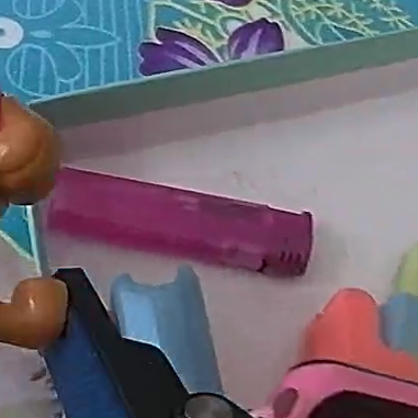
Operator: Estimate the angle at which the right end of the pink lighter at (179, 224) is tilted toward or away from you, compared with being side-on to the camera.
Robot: 5° away
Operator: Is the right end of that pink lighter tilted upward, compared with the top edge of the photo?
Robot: No
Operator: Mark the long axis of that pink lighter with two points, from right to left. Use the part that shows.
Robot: (311, 252) and (47, 194)
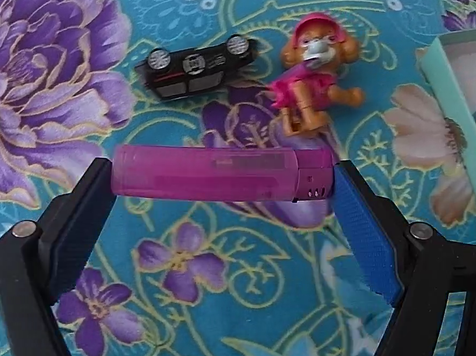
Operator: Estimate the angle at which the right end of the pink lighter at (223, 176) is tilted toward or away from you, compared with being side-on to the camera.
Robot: 7° away
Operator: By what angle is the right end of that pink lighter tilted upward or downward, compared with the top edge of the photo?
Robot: 1° up
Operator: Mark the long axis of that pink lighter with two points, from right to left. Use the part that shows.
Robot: (336, 171) and (111, 173)
